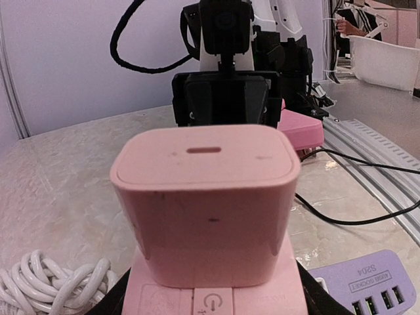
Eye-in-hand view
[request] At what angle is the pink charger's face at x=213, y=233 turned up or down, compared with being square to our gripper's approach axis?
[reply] 3° down
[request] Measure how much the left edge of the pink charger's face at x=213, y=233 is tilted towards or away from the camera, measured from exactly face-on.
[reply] 0°
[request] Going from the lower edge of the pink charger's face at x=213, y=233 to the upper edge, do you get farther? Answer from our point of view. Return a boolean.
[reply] false
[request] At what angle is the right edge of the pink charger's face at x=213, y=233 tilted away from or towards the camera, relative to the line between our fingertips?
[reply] 1° towards the camera
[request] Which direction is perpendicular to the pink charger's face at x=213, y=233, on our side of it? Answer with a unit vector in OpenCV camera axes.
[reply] (-0.01, 0.49, -0.87)
